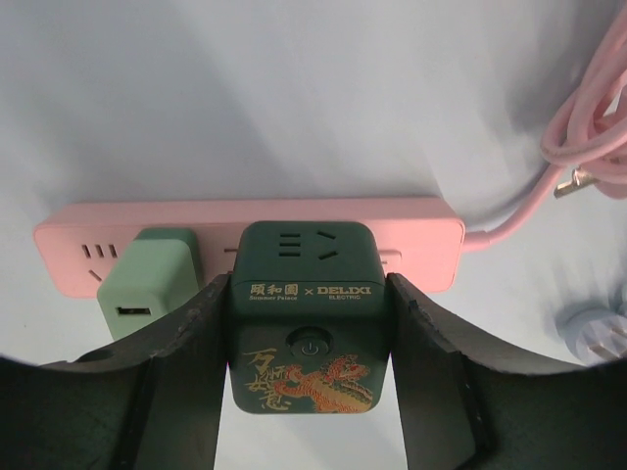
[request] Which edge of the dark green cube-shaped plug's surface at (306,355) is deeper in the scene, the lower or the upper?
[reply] The lower edge.
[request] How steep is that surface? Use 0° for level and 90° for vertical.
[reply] 3°.
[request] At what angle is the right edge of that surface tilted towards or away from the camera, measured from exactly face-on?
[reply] 3° away from the camera.
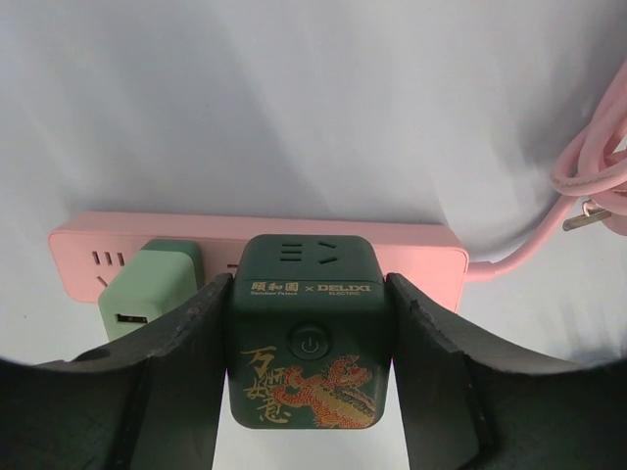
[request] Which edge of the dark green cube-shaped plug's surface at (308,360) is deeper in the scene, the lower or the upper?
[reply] The lower edge.
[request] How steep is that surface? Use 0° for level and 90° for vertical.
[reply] 9°.
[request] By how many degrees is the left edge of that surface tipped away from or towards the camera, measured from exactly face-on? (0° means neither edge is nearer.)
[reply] 1° towards the camera.
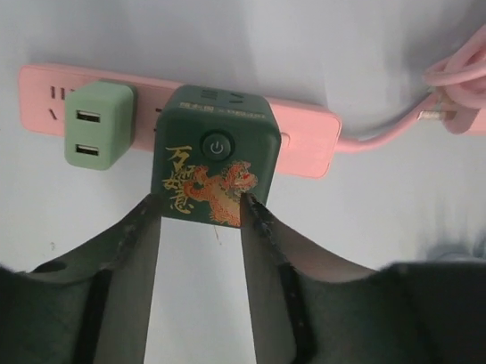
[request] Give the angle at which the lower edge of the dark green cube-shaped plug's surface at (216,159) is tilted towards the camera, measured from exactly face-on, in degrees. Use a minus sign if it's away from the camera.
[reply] -15
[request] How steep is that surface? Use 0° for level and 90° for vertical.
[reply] 10°.
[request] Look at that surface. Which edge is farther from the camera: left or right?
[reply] The left edge.
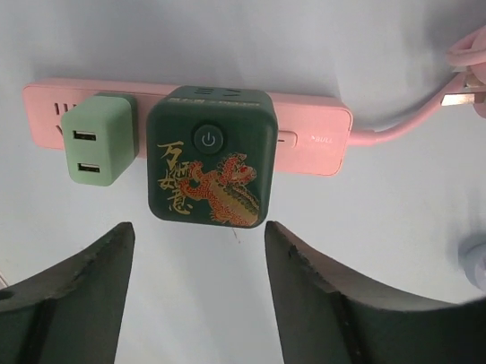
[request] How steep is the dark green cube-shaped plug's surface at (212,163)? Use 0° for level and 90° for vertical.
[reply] 7°.
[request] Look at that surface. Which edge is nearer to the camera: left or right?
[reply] The right edge.
